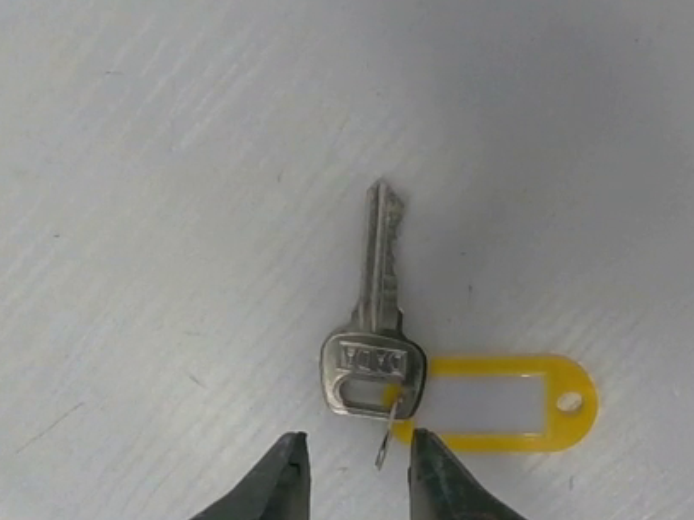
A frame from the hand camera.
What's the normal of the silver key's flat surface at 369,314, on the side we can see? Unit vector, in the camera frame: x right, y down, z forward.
x=-0.32, y=0.08, z=-0.94
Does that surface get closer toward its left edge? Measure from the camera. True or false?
false
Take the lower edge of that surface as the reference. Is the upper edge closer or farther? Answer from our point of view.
closer
